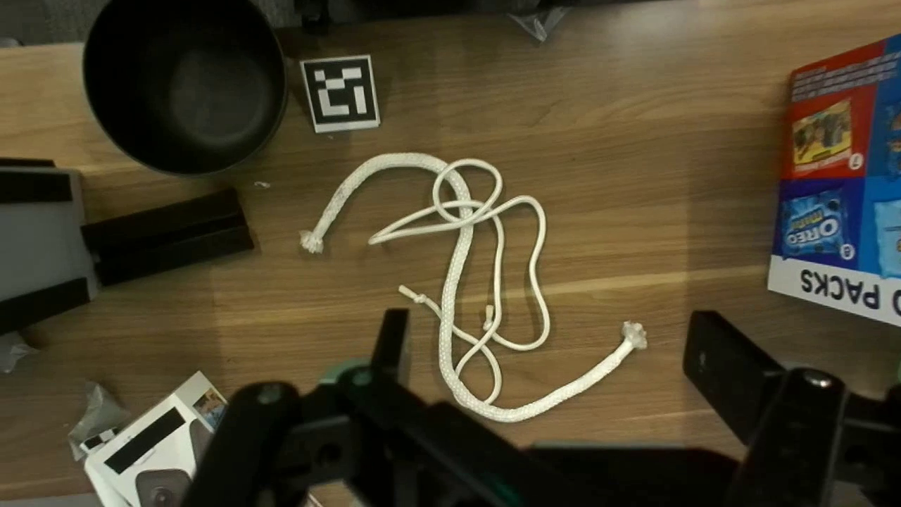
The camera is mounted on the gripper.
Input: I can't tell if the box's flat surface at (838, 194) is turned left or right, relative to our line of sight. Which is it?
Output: Left.
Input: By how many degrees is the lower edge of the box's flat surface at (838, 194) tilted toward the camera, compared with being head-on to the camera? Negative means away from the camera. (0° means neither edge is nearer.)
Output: 3
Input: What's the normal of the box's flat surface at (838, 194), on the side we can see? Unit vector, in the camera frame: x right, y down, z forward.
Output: (-1.00, 0.00, -0.07)
